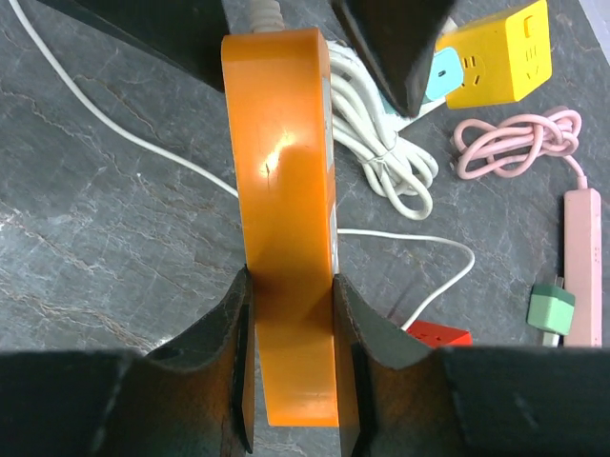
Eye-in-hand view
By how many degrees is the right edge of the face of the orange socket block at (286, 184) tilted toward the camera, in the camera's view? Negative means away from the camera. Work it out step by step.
Normal (right, down, forward): (-0.08, 0.30, -0.95)
Result: 7
